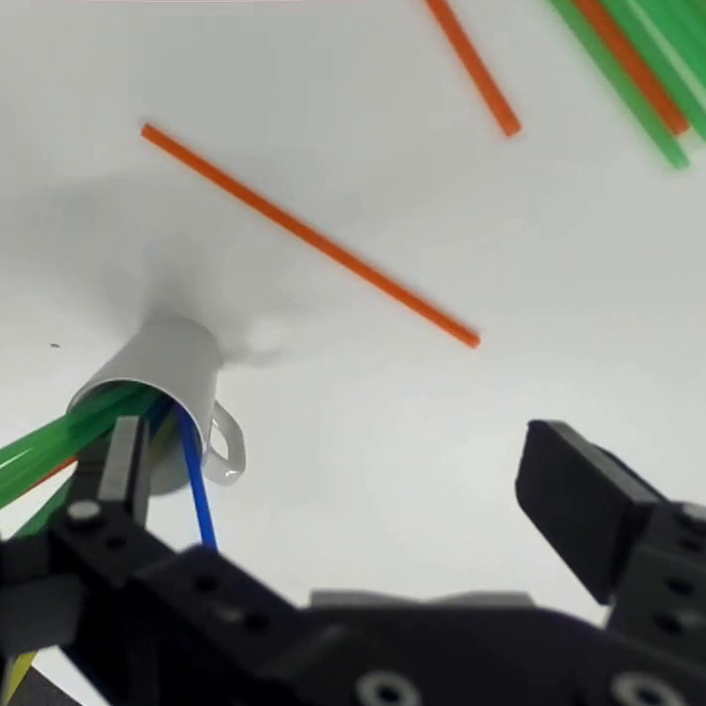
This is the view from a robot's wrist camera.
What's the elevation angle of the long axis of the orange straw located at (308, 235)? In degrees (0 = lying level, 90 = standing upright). 1°
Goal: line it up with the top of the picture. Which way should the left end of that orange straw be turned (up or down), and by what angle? turn it 33° down
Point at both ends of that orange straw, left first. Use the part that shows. (142, 129) and (479, 344)
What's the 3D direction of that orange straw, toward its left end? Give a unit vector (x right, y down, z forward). (-0.81, -0.52, -0.26)
